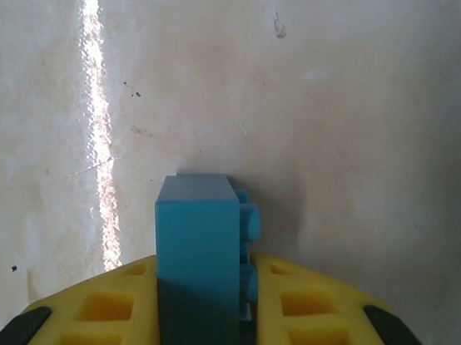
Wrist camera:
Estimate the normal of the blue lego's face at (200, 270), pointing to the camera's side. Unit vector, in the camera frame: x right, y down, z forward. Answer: (-0.02, 0.17, -0.99)
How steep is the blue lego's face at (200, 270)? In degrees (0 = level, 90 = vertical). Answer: 2 degrees
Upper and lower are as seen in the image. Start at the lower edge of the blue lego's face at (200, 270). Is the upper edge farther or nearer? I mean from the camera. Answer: nearer
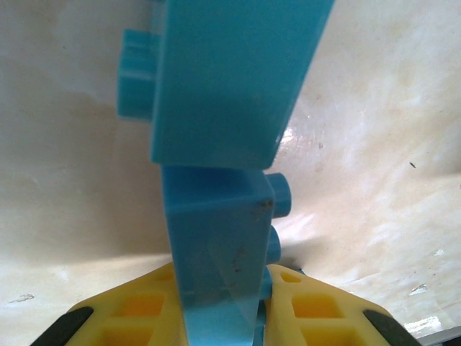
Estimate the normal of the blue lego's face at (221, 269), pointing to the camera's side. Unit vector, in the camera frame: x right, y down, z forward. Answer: (0.19, 0.58, -0.79)
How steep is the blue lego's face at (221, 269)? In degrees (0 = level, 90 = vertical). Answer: 5 degrees
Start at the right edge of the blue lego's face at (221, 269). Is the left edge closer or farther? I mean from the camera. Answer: closer
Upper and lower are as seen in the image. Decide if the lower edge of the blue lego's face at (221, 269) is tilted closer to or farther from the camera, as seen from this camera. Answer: farther from the camera
